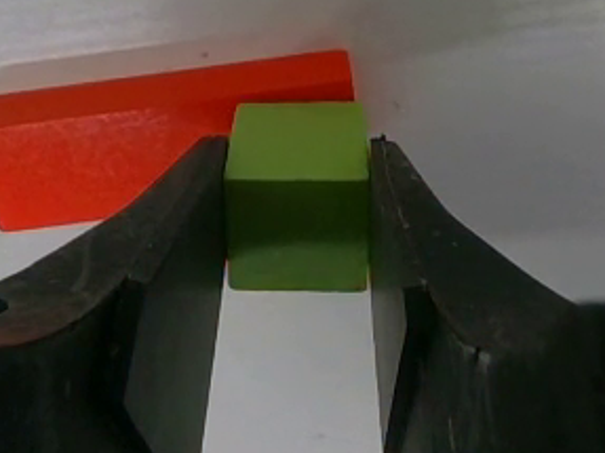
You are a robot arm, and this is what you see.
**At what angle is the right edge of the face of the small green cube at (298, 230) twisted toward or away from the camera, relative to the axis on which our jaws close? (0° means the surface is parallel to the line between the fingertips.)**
0 degrees

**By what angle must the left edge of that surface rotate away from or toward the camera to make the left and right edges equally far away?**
turn it toward the camera by 3 degrees

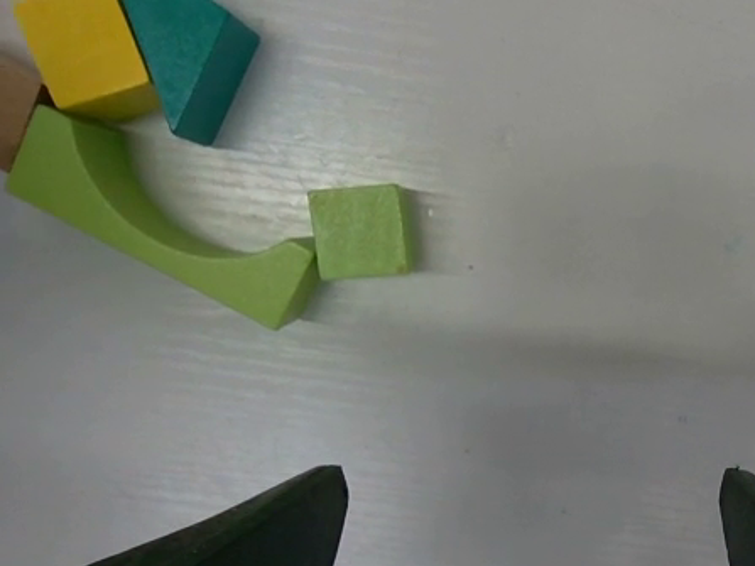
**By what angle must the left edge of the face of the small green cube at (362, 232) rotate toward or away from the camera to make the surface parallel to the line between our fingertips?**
turn it away from the camera by 7 degrees

